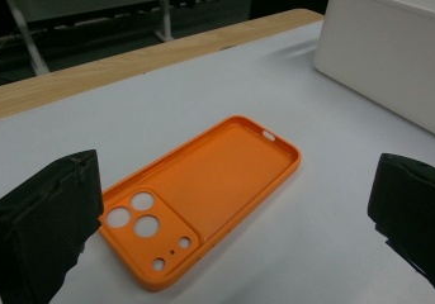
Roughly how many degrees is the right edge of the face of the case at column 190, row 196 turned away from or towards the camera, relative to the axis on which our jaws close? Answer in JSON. {"direction": "away", "degrees": 3}
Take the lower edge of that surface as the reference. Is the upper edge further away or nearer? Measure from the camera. Further away.
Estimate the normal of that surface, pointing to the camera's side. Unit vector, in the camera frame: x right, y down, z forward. (0.07, -0.70, -0.71)
